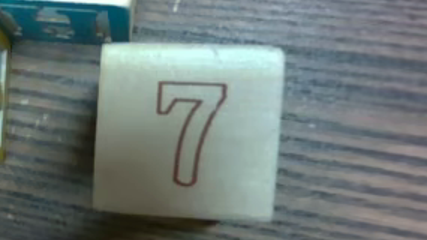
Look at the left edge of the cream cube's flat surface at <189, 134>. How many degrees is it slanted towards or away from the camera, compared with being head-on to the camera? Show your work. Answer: Normal (right, down, forward): (0.16, -0.10, -0.98)
Result: 7 deg towards
